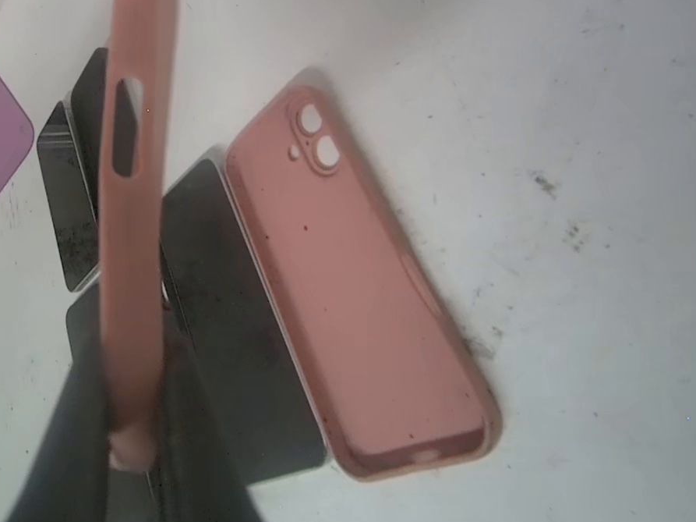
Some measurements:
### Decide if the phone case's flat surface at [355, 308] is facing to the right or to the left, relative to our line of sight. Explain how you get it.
Normal (right, down, forward): (-0.57, 0.10, -0.81)
Result: to the left

